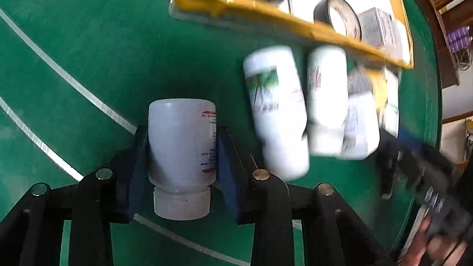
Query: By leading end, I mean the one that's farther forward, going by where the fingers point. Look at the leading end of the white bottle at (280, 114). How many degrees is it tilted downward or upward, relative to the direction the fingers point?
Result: up by 66 degrees
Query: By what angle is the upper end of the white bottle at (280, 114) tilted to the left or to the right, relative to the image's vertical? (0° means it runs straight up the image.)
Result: left by 10 degrees
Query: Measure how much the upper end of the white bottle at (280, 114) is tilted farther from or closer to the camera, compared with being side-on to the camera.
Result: closer by 8 degrees
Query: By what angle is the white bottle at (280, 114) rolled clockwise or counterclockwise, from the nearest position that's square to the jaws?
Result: CCW by 12 degrees
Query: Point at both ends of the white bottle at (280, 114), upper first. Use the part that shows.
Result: (265, 48) and (288, 180)
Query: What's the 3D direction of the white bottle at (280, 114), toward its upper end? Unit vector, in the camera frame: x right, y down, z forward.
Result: [-0.19, -0.97, -0.16]
